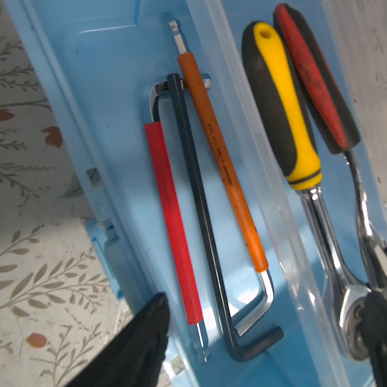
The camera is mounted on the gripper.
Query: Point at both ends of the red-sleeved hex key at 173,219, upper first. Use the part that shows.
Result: 144,90 and 205,361
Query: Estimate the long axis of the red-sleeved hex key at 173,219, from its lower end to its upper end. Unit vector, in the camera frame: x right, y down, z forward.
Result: x=-0.23, y=-0.96, z=-0.14
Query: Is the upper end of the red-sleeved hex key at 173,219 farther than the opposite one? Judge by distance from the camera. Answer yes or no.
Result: No
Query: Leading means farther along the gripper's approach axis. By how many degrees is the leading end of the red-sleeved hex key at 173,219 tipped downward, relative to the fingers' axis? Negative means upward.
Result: -69
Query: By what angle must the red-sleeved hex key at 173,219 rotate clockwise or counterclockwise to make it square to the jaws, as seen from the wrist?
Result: Turn it clockwise by 12°
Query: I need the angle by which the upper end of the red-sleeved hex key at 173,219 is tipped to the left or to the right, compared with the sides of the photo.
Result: To the left by 13°
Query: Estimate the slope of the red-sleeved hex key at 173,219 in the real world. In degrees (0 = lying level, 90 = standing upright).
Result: 3°
